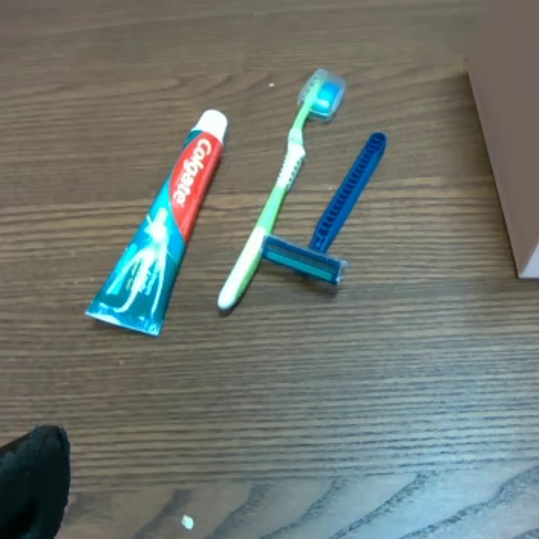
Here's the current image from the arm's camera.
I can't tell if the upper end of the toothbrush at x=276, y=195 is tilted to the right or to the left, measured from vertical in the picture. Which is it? Right.
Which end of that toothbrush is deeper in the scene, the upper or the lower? Upper.
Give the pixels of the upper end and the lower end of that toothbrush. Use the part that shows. x=327, y=71 and x=227, y=312
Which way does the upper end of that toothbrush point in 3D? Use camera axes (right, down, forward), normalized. (0.29, -0.77, 0.57)
